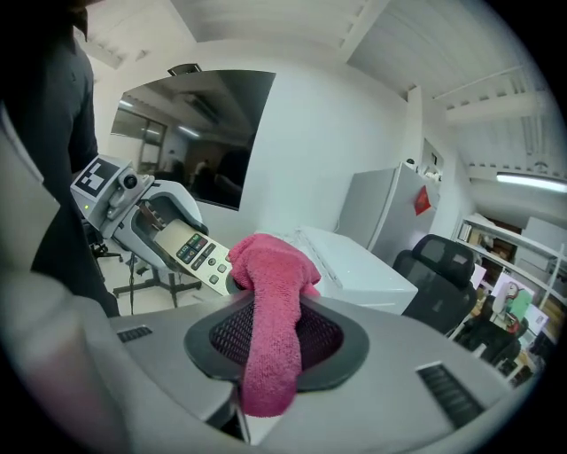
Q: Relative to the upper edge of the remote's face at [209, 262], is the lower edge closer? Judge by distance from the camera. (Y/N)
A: Y
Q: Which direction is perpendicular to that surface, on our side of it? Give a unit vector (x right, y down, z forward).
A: (0.17, -0.57, -0.80)
